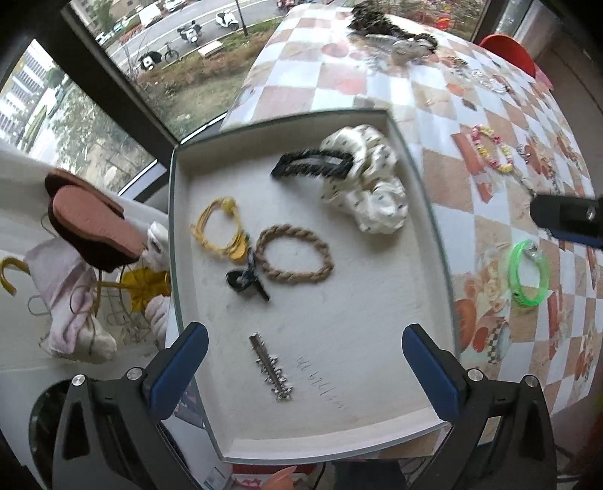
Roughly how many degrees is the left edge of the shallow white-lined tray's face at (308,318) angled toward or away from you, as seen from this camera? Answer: 1 degree away
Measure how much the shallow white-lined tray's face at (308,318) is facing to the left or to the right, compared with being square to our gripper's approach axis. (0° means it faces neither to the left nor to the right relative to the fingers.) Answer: 4 degrees left
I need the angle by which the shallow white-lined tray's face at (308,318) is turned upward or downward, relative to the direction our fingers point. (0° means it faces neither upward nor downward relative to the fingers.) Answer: 24 degrees up
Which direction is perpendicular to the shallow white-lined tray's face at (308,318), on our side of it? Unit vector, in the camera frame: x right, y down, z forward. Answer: [-0.05, -0.21, -0.98]
